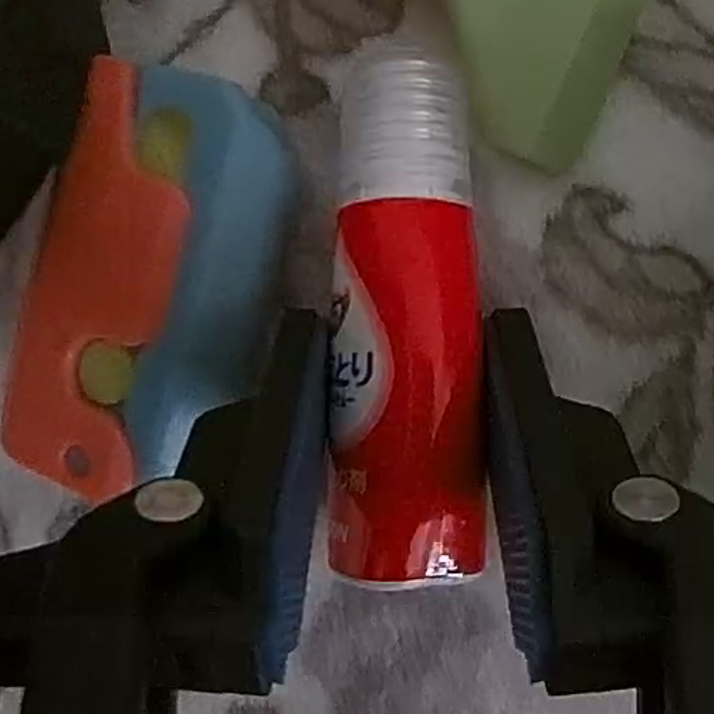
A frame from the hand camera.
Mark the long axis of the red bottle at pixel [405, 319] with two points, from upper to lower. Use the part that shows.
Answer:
[397, 51] and [412, 585]
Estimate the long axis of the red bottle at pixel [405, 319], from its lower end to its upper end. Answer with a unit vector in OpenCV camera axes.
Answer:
(-0.01, -0.99, 0.13)
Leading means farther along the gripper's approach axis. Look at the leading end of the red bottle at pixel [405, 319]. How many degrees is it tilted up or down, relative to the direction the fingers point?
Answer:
up by 51 degrees
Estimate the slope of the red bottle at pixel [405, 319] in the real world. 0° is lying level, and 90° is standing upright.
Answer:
8 degrees
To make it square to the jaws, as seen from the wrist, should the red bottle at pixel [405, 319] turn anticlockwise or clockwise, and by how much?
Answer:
turn it clockwise by 2 degrees
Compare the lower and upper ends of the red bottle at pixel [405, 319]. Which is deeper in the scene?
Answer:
the upper end
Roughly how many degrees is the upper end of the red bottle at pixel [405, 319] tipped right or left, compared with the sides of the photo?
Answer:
left by 2 degrees
